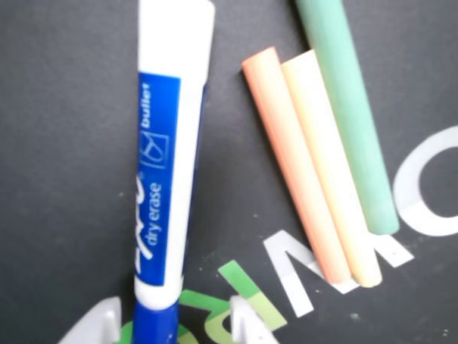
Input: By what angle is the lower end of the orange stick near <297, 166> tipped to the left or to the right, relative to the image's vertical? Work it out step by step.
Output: Ends: lower <339, 282>; upper <257, 53>
Result: 20° right
